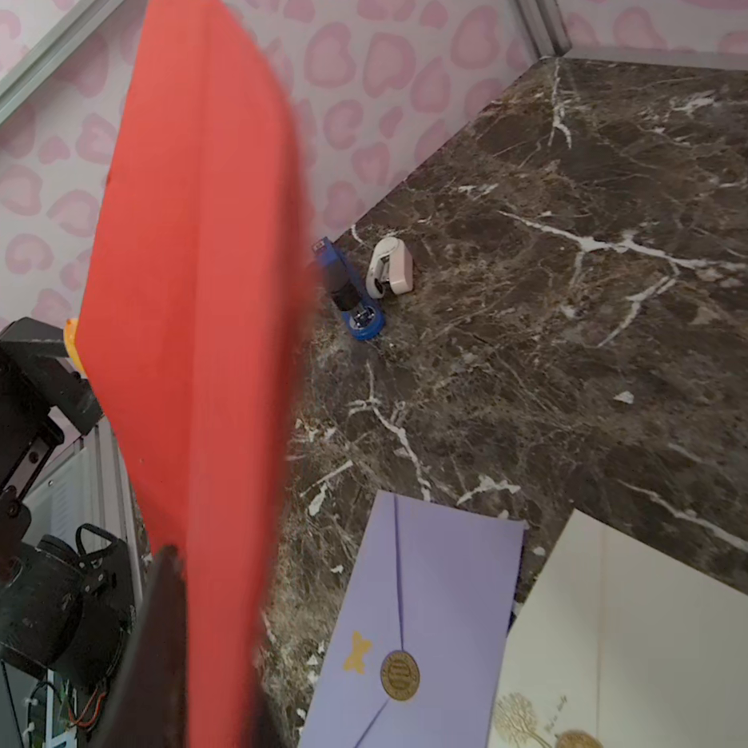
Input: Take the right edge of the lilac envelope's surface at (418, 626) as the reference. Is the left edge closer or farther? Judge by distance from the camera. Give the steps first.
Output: Normal (right, down, forward): x=-0.43, y=-0.56, z=-0.71
Result: farther
